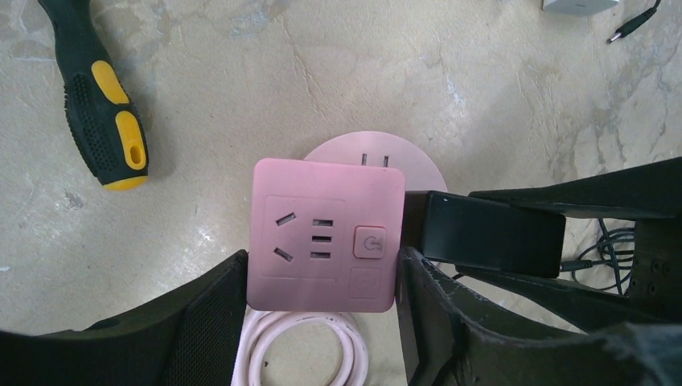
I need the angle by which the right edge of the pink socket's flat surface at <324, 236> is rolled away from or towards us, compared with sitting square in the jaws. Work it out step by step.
Normal (right, down, forward): (0.12, 0.07, -0.99)
Line between the fingertips: (1.00, 0.01, 0.00)
Result: Away from us by 7°.
